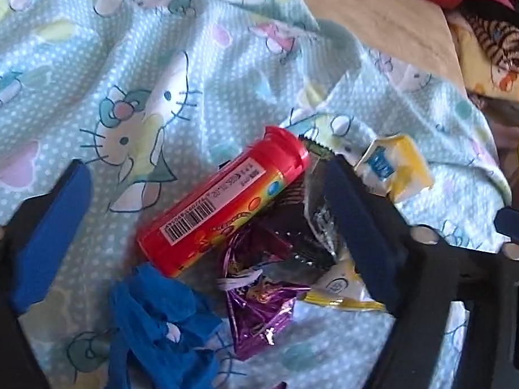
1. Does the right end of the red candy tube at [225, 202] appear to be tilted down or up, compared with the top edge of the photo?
Up.
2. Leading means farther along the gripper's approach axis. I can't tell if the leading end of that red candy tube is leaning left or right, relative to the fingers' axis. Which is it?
Right.
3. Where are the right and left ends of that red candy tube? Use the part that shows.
[300, 138] and [147, 261]
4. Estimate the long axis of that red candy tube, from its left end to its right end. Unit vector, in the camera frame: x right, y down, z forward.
x=0.74, y=-0.64, z=0.19
